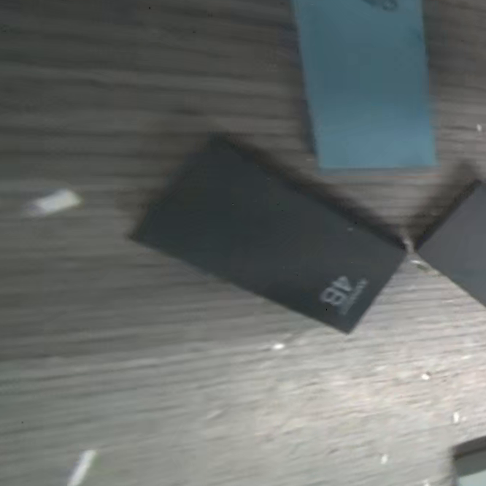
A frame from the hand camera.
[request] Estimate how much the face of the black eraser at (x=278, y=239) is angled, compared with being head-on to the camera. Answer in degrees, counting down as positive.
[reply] 13
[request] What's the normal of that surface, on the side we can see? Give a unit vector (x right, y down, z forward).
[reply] x=-0.14, y=0.23, z=-0.96
